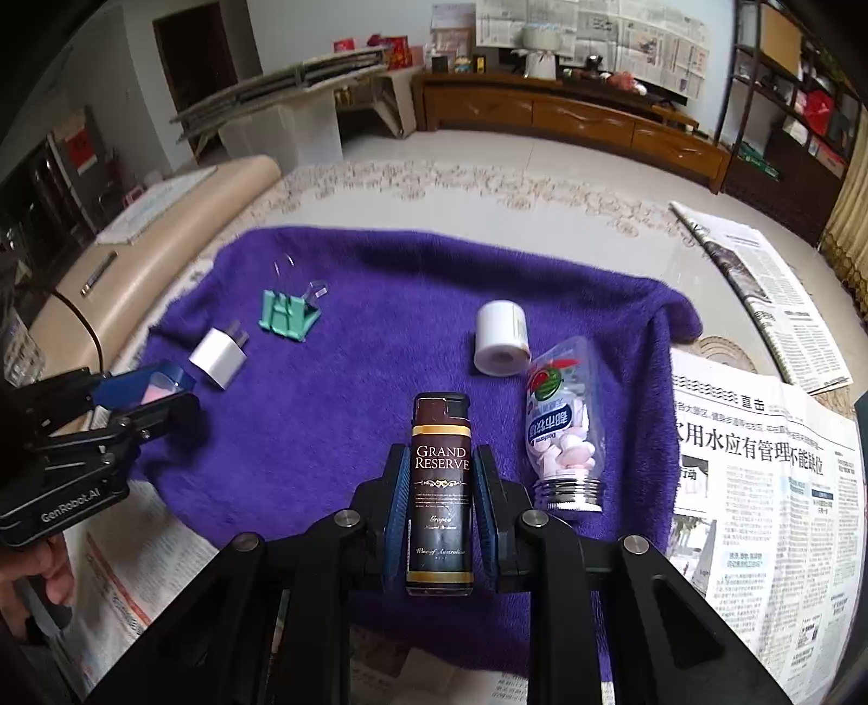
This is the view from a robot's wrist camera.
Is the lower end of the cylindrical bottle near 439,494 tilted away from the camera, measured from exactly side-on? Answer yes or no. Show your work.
Ends: lower 439,595; upper 439,392
Axis, upper to lower (right, down, forward): [-0.01, 0.76, -0.65]
Result: no

